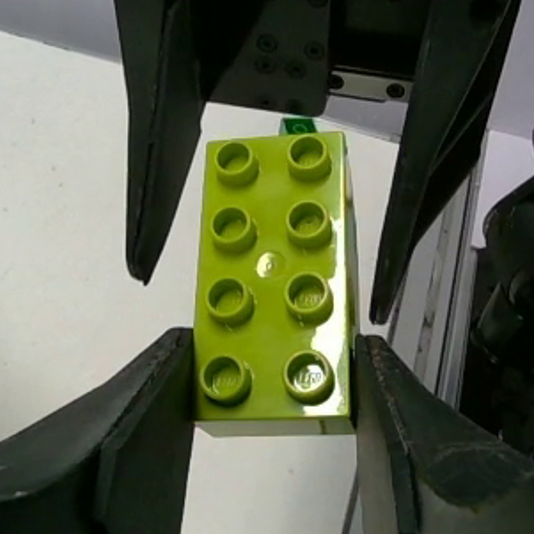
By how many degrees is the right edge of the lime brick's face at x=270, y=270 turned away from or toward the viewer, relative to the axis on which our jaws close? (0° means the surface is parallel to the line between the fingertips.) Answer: 6 deg toward
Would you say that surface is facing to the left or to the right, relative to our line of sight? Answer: Left
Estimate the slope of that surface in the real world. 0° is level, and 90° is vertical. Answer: 23 deg
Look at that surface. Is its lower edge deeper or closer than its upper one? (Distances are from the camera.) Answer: Closer
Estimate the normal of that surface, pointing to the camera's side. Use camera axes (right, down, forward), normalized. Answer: [-0.15, -0.41, -0.90]
